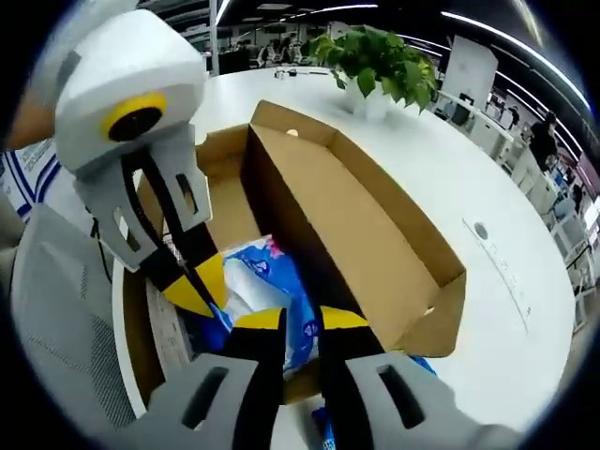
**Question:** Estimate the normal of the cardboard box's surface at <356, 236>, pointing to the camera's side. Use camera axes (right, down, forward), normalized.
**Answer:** (0.47, -0.67, -0.57)

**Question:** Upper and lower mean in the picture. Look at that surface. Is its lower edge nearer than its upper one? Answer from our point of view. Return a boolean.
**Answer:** True

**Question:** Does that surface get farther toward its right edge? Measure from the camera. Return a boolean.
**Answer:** True

